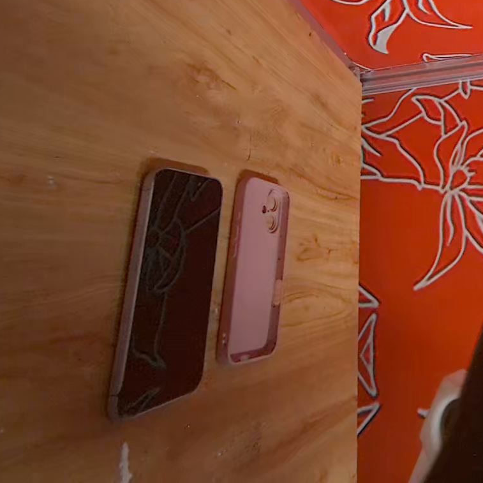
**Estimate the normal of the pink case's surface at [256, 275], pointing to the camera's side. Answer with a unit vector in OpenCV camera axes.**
(0.83, -0.04, -0.56)

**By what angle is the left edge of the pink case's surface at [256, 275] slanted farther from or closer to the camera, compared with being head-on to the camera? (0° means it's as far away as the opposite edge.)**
57° closer to the camera

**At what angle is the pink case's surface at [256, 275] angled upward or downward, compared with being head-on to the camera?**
3° upward

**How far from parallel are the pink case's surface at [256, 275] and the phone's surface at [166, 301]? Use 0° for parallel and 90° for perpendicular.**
1°

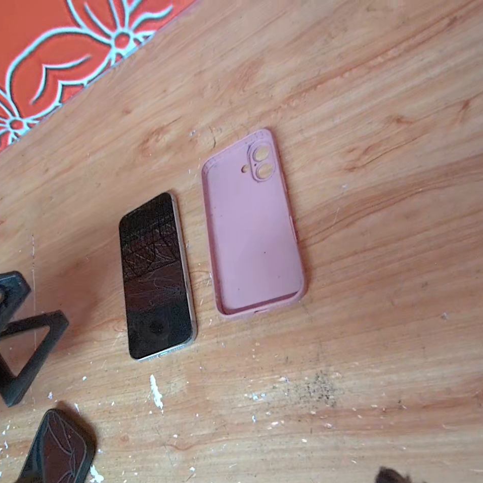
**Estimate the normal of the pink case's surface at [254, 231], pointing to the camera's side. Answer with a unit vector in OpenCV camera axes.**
(-0.43, -0.37, -0.82)

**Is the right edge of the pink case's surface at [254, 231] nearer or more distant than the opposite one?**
nearer

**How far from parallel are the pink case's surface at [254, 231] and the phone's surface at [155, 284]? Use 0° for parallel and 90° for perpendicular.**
1°

